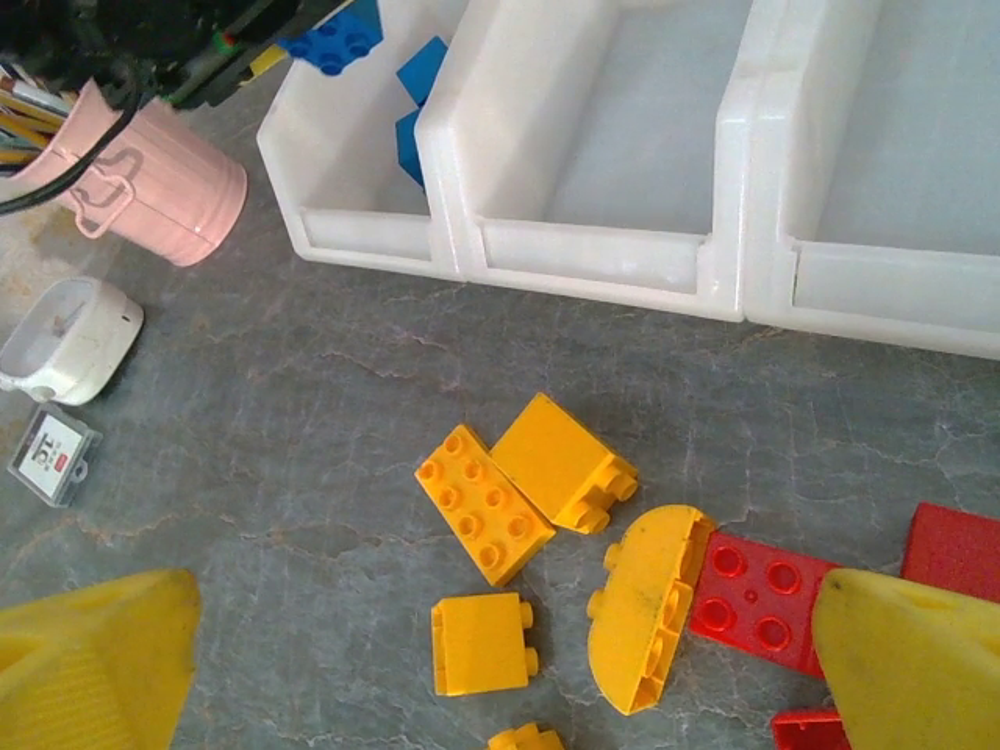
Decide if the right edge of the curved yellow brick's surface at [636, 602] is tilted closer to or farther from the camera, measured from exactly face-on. Closer.
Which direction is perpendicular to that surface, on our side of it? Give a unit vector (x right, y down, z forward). (-0.47, -0.32, -0.82)
